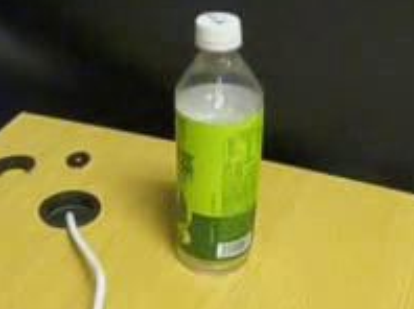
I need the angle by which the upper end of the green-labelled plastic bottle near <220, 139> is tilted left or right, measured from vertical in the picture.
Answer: 0 degrees
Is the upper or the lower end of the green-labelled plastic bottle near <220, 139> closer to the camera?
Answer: Upper
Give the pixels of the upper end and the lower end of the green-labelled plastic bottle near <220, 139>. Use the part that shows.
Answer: <215, 13> and <216, 265>
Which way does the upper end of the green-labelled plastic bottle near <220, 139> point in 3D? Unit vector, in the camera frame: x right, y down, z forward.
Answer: (0.00, -0.93, -0.37)
